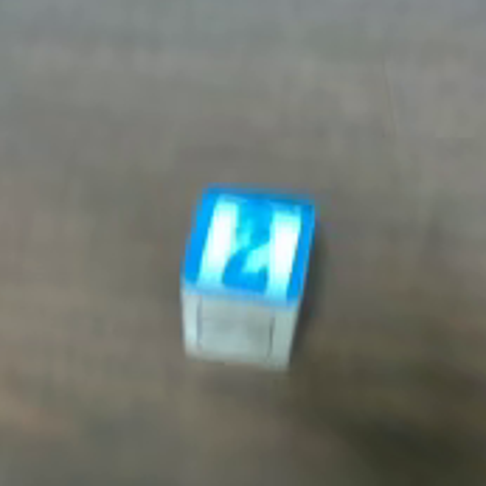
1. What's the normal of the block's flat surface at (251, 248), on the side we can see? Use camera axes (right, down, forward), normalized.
x=0.04, y=-0.59, z=-0.81
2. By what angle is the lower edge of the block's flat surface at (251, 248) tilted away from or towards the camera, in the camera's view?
36° towards
